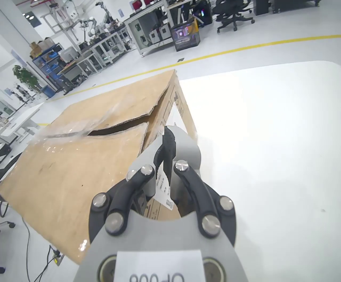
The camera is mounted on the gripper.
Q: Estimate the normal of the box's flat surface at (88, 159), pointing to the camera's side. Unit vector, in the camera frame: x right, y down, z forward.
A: (-0.36, -0.53, -0.77)
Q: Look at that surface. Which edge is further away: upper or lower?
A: the upper edge
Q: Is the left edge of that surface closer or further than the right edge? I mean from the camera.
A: further
